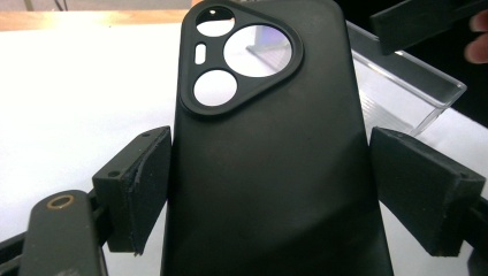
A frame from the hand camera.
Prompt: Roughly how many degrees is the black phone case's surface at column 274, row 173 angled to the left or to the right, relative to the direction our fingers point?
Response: Left by 2 deg.

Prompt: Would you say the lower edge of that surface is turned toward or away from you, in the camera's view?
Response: Toward.

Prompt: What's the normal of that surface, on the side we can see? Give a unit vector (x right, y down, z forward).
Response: (-0.03, -0.35, -0.94)

